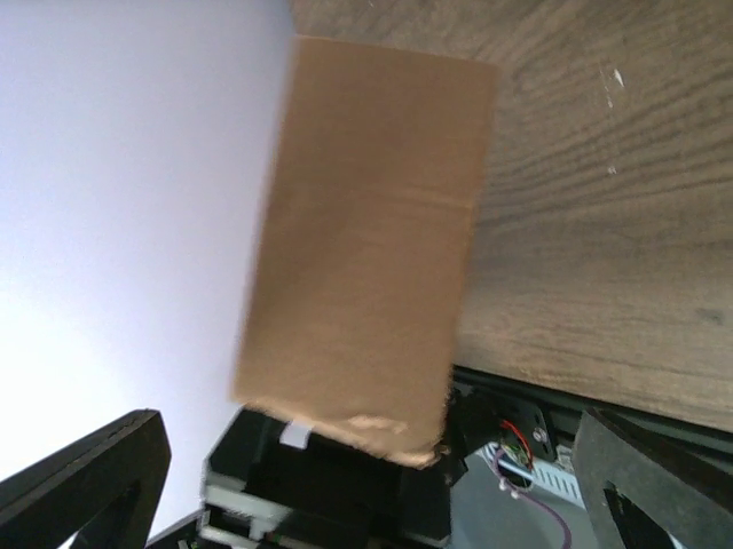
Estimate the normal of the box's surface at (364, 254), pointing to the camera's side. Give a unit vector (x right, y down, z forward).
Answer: (-0.10, 0.00, -1.00)
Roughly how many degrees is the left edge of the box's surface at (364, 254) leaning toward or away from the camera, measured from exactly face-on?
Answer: 6° away
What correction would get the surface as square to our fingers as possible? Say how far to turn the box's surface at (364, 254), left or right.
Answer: turn it 6° right
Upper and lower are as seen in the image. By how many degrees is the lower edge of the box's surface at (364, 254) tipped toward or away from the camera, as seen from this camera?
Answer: 3° toward
